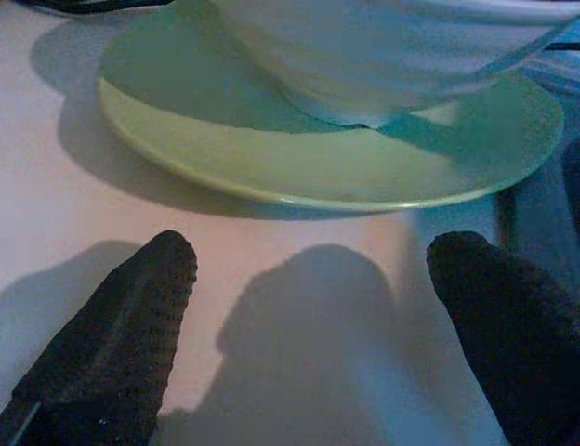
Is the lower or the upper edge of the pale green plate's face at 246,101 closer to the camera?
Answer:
The lower edge.
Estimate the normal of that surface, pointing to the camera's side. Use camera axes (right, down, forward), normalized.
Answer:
(0.15, -0.62, -0.77)
